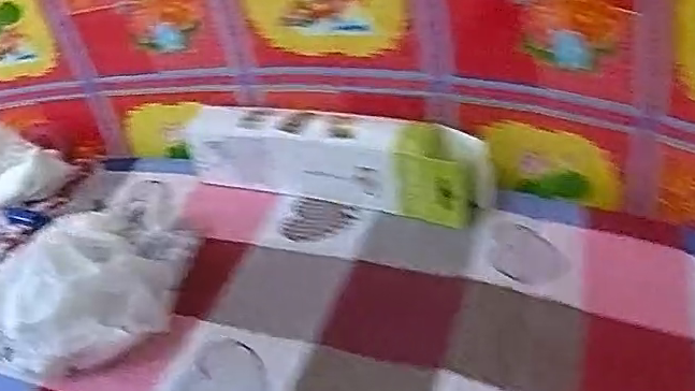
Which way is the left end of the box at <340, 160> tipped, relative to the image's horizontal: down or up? Up
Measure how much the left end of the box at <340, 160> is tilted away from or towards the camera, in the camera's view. 24° away from the camera
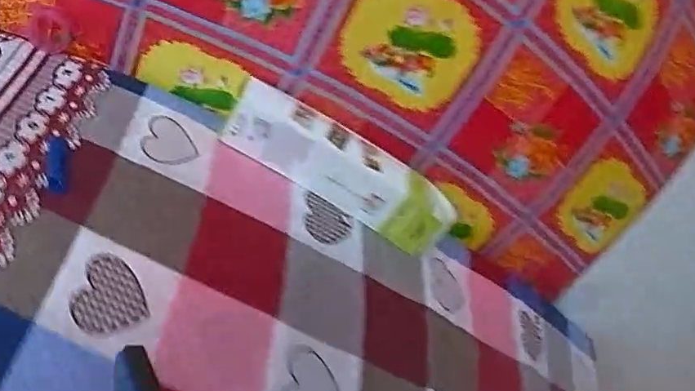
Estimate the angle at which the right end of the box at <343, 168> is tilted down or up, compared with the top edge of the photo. 32° down
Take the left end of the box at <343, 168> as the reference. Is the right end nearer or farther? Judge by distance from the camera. Farther
